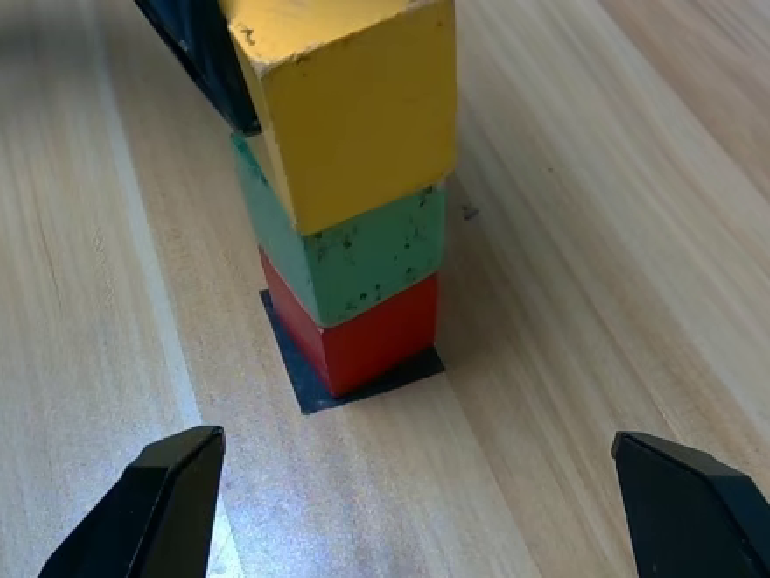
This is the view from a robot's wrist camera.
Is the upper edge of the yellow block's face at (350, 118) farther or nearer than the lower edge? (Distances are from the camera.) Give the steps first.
Normal (right, down, forward): x=0.43, y=0.62, z=-0.65
Result: nearer
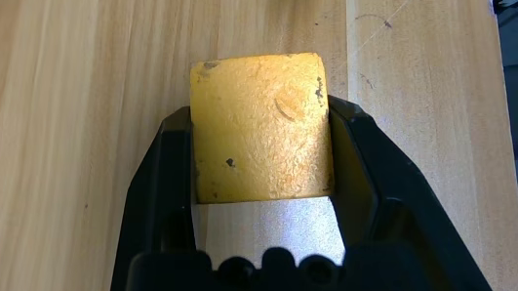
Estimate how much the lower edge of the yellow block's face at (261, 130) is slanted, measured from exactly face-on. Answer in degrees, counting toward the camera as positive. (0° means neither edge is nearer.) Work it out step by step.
Normal (right, down, forward): x=0.01, y=-0.11, z=-0.99
Result: 8
